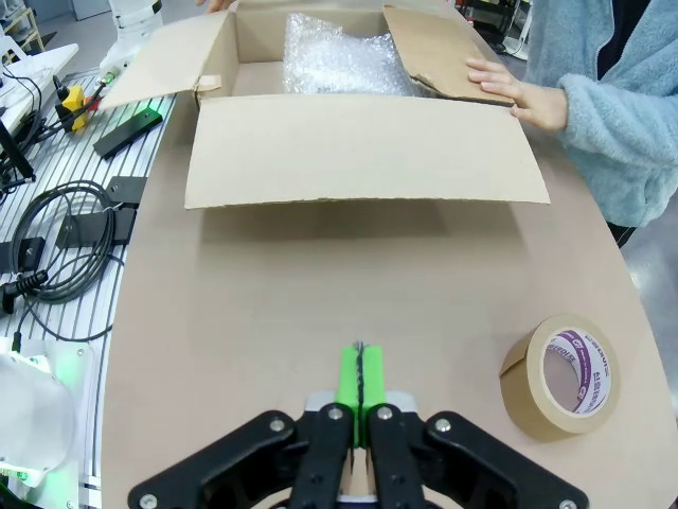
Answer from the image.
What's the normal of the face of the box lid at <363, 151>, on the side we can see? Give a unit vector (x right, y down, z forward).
x=0.07, y=-0.41, z=-0.91
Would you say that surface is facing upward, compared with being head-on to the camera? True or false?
True.
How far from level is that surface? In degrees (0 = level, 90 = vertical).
9°.
